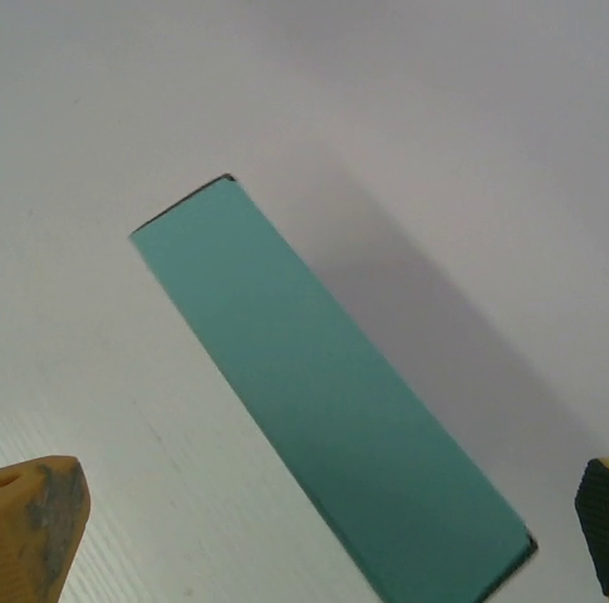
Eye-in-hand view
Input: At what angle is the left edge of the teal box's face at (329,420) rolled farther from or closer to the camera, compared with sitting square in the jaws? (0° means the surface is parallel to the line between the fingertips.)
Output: 0 degrees
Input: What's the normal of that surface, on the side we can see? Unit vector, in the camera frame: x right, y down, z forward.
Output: [-0.06, -0.35, -0.94]
